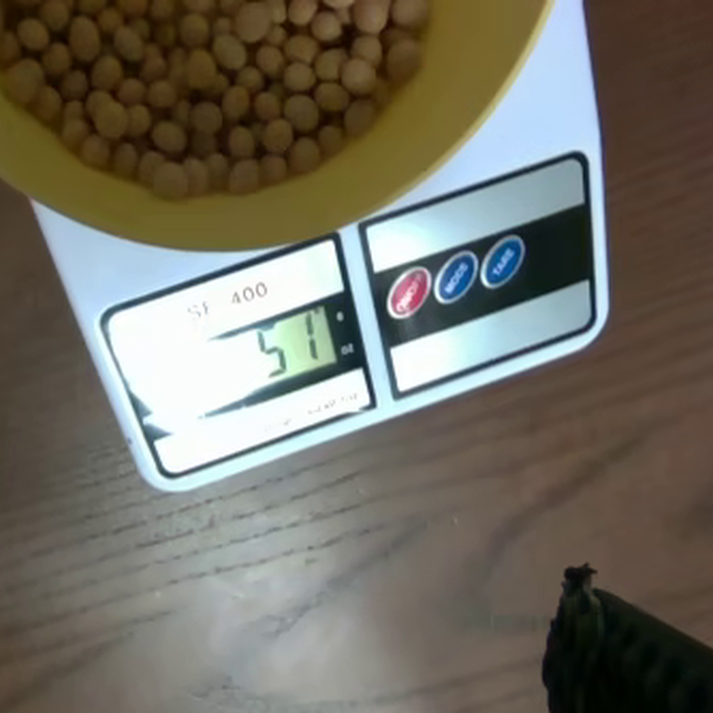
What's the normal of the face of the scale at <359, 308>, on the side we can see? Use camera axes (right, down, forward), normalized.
(0.34, 0.33, -0.88)

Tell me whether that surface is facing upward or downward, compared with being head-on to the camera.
down

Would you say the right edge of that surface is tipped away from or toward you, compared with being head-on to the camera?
away

